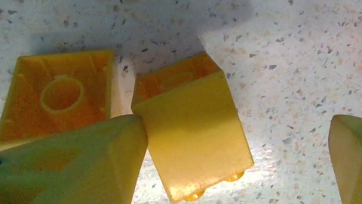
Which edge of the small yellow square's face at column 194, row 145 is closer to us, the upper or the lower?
the upper edge

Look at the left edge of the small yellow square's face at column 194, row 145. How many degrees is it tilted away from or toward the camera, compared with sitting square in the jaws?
14° toward the camera

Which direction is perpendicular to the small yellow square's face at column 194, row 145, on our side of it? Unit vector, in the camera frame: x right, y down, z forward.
x=0.06, y=0.35, z=-0.93

